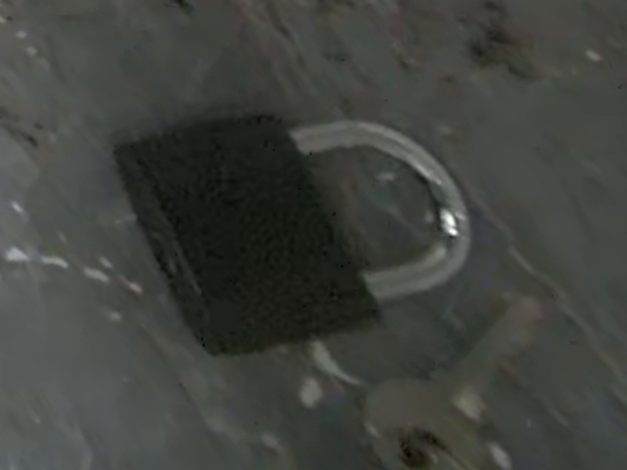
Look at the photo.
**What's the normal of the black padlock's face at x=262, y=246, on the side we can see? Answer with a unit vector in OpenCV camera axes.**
x=0.42, y=0.02, z=-0.91

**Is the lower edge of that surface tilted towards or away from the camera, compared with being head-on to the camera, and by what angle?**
away from the camera by 2 degrees

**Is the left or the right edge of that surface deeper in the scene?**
the right edge

